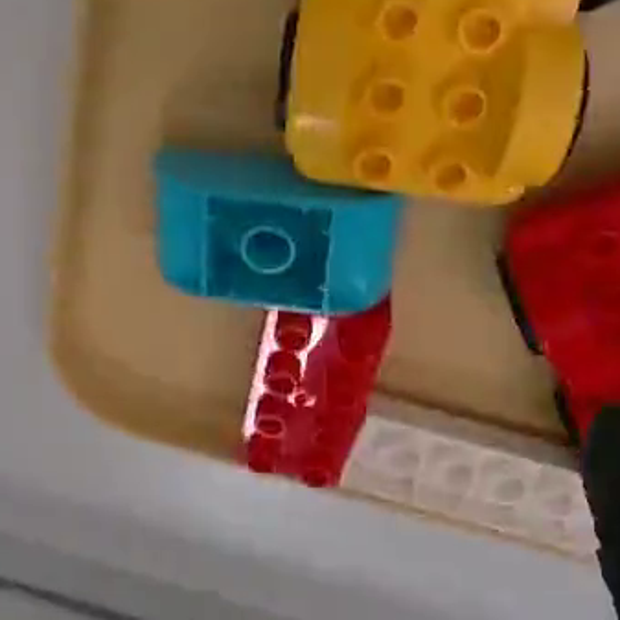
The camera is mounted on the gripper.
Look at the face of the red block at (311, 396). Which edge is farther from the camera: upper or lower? Lower.
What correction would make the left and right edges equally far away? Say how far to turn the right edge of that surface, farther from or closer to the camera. Turn it 5° farther from the camera.
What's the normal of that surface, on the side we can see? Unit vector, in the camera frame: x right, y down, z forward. [-0.06, 0.57, -0.82]
